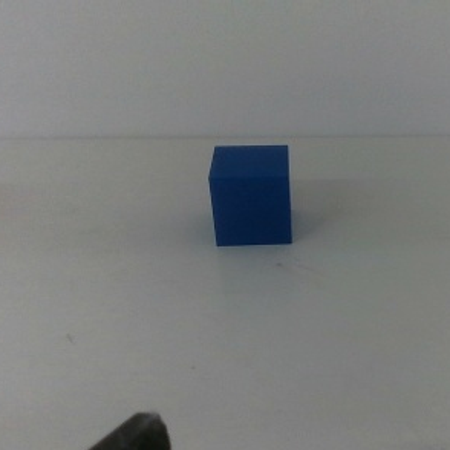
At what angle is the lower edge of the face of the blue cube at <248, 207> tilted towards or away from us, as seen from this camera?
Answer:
Away by 31 degrees.
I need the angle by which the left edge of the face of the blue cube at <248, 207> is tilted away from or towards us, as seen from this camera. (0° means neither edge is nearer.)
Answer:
Away by 1 degree.
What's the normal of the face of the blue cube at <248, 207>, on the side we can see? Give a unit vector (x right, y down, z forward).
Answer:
[-0.04, 0.54, -0.84]
